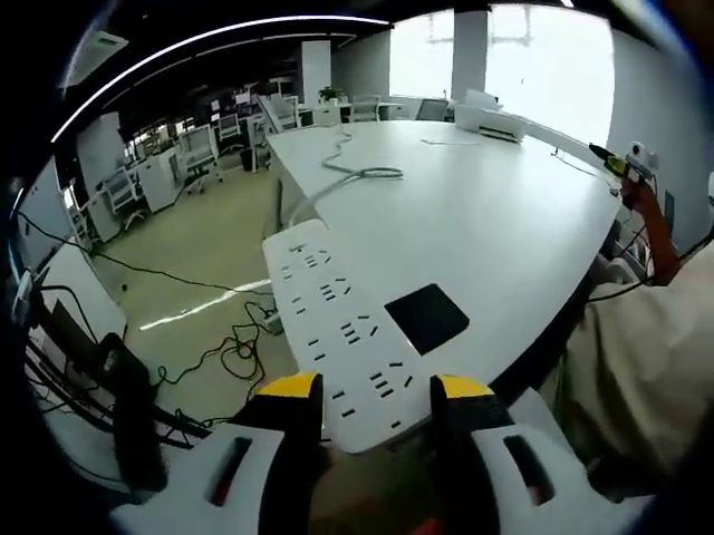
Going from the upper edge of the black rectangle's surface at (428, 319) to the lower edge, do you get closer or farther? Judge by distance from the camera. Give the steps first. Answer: Normal (right, down, forward): [-0.04, -0.74, -0.67]
Result: closer
